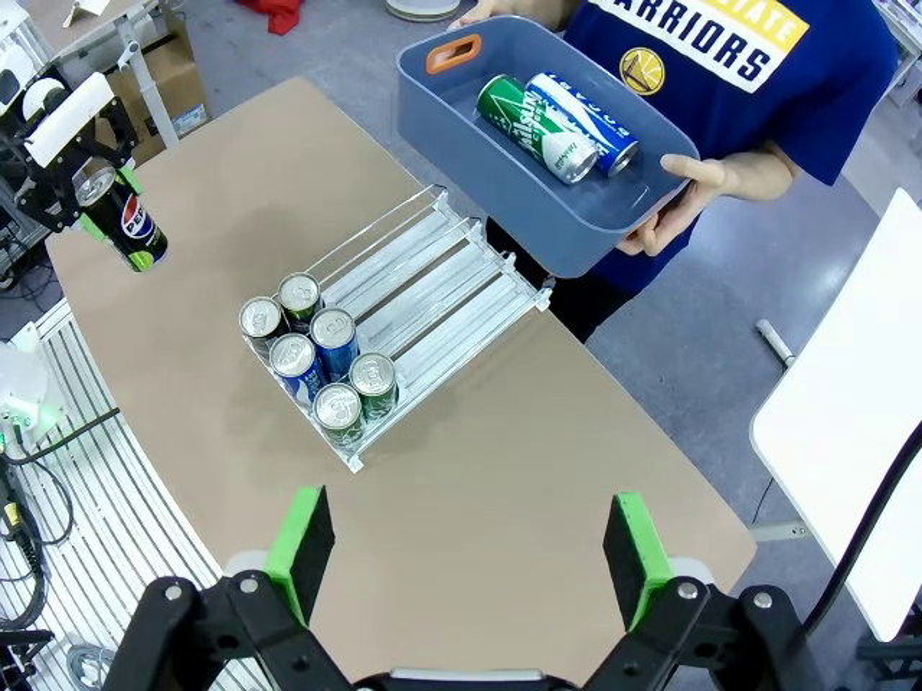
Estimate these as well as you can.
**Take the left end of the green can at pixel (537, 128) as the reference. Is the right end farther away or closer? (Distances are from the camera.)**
closer

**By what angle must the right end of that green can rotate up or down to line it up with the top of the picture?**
turn it up by 39°

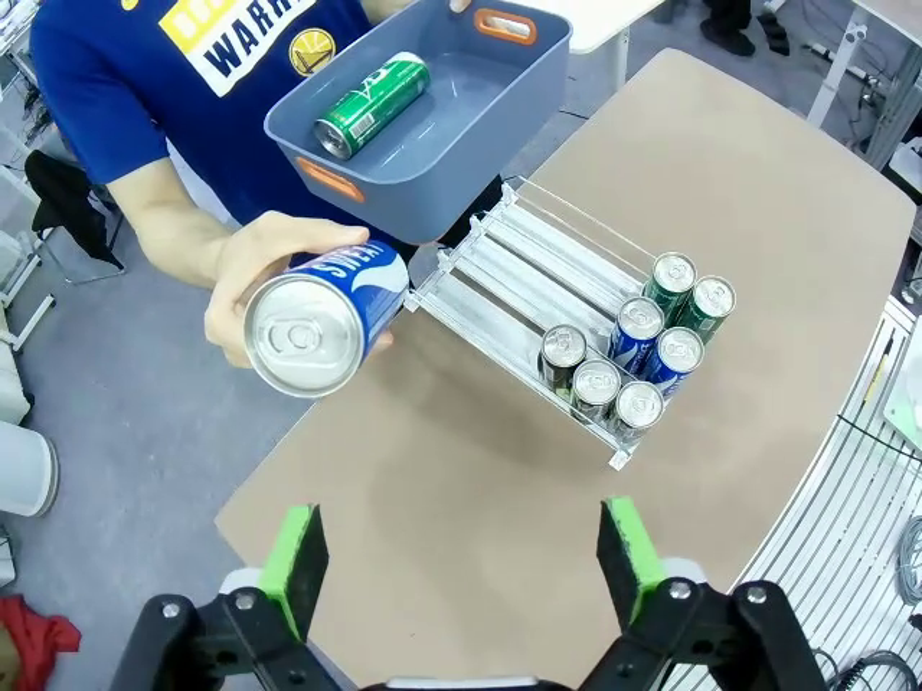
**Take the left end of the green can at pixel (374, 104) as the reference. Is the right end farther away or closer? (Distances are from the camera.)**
farther away

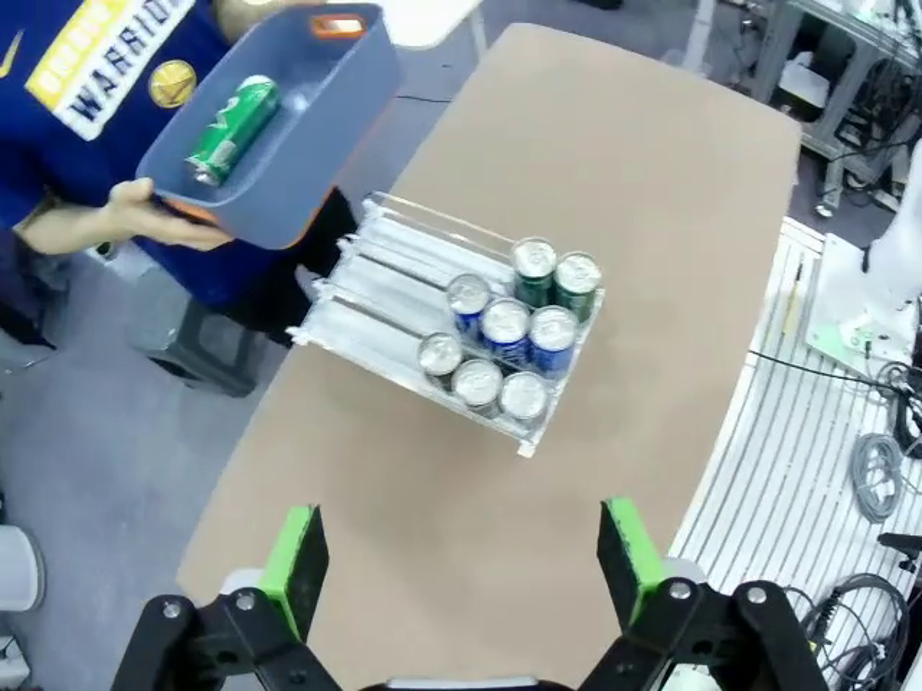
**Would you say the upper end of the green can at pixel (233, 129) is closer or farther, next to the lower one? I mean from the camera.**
farther

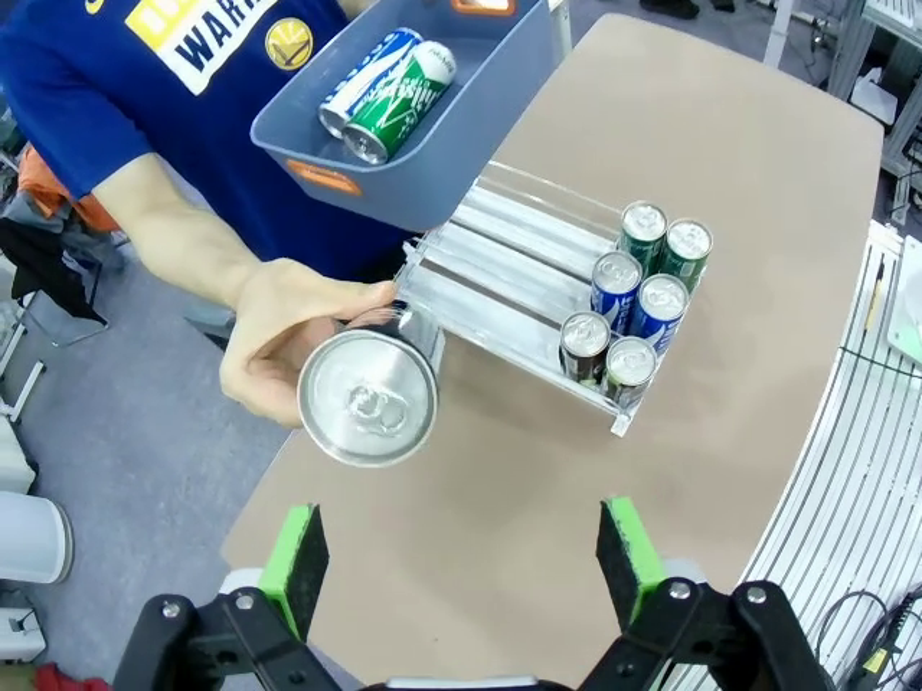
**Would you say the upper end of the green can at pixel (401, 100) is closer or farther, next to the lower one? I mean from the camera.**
farther

